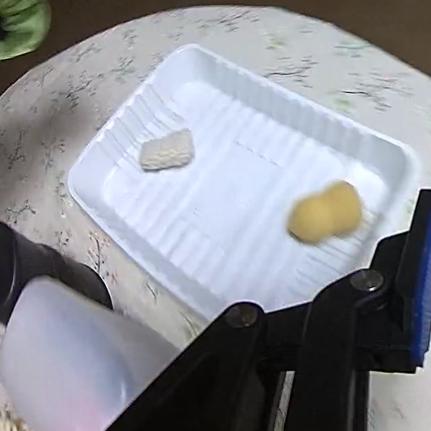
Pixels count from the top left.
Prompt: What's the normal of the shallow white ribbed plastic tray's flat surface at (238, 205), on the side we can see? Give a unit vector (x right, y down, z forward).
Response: (-0.32, -0.38, -0.87)

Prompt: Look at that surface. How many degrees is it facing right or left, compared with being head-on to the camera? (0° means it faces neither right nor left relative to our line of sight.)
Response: 17 degrees left

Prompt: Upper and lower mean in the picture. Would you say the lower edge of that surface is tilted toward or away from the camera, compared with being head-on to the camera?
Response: toward

